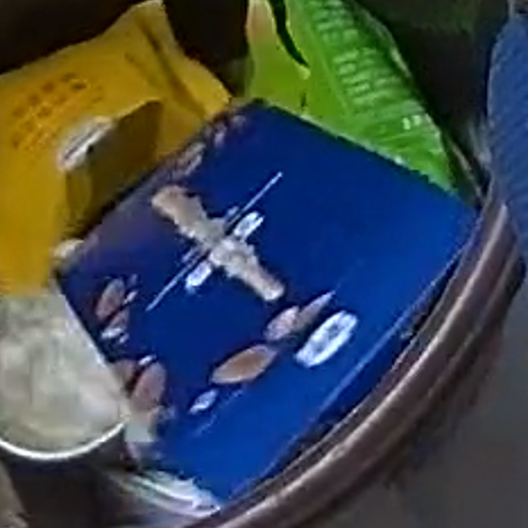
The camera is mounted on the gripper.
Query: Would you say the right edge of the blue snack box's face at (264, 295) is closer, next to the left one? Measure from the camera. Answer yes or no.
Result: Yes
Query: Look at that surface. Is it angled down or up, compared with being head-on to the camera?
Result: Up
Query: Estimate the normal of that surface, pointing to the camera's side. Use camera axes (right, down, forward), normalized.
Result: [-0.46, -0.50, -0.73]
